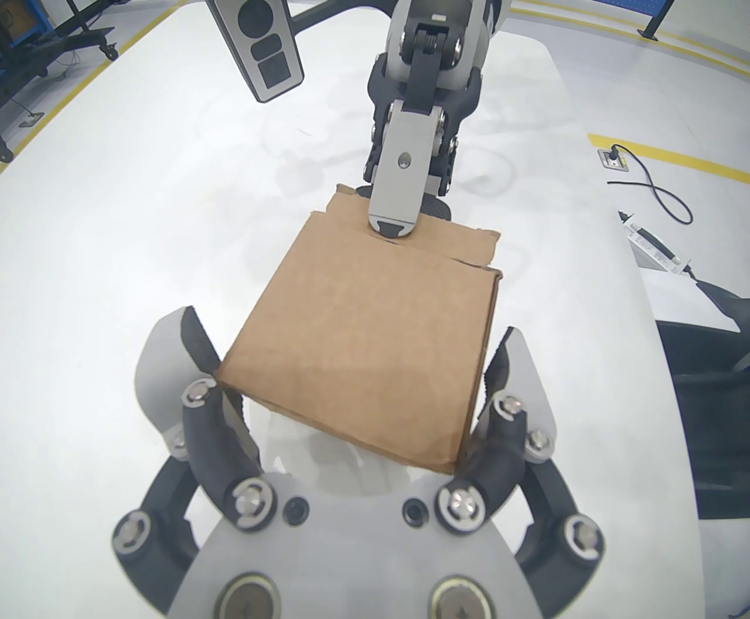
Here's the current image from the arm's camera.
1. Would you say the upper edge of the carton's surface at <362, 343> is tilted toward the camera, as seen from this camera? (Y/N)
N
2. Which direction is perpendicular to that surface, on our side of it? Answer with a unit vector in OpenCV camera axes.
(0.08, -0.47, -0.88)
